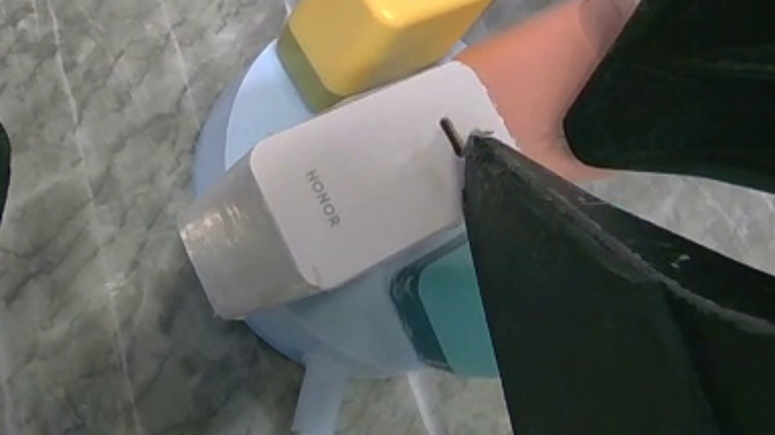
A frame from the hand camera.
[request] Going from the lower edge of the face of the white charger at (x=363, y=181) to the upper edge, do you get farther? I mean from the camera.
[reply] Yes.
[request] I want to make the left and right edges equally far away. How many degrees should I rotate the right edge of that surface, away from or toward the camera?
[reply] Turn it toward the camera by 27°.
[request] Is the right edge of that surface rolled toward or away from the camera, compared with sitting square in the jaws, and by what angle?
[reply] Away from the camera by 19°.
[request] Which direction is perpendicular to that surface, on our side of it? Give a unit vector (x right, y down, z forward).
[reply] (0.46, -0.23, -0.86)
